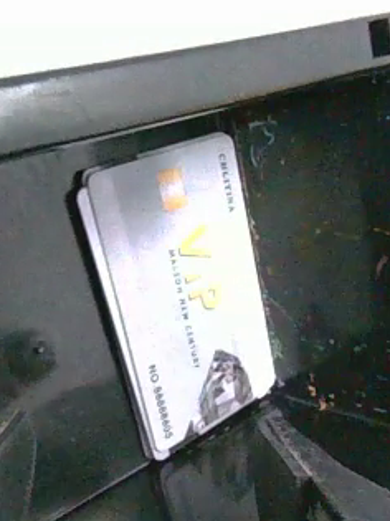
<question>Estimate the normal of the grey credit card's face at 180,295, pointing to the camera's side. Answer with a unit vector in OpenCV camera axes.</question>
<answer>(0.62, 0.05, -0.79)</answer>
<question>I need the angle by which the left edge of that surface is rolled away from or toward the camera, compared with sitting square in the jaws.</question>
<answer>toward the camera by 36 degrees</answer>
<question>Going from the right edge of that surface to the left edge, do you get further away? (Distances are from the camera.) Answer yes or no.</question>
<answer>no</answer>
